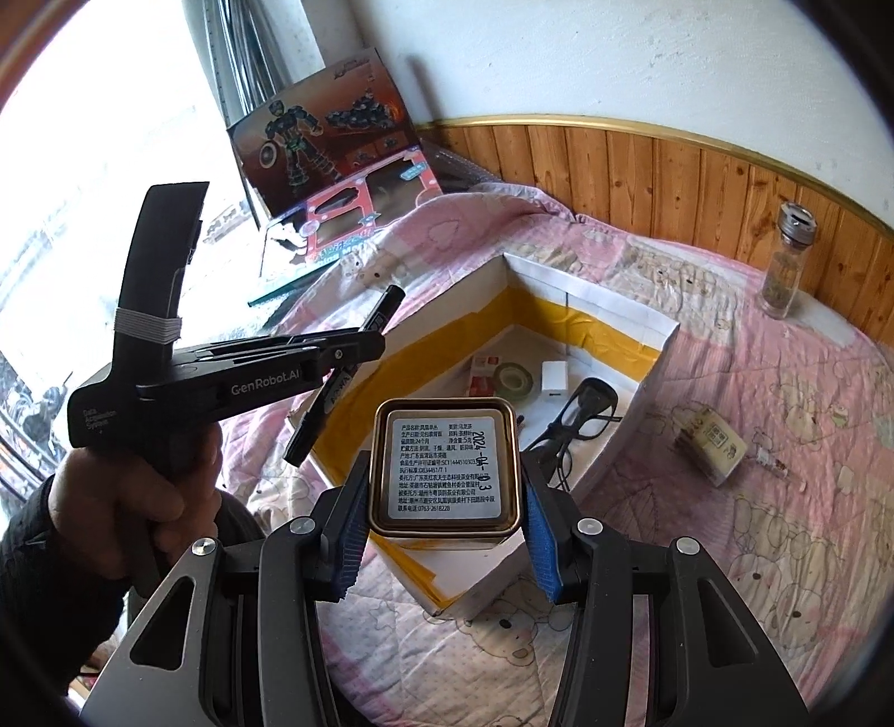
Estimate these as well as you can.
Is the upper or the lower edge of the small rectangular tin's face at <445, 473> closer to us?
The lower edge
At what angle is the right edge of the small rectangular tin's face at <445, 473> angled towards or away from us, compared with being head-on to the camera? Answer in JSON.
{"direction": "towards", "degrees": 3}
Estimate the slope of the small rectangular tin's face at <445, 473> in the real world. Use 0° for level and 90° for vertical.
14 deg
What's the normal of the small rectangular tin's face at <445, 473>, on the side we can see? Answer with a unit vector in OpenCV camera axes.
(-0.05, -0.55, -0.83)
